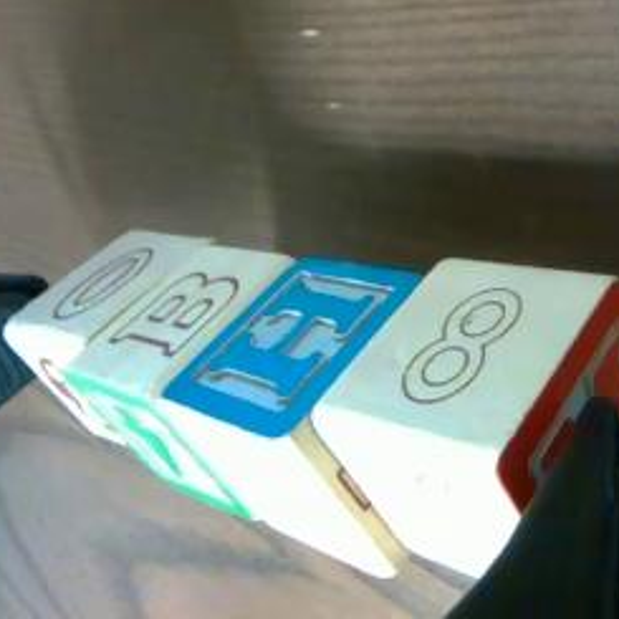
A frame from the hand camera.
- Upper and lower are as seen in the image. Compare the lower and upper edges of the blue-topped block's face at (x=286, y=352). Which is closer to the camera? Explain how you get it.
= Normal (right, down, forward): [-0.51, -0.68, -0.53]
Result: Lower
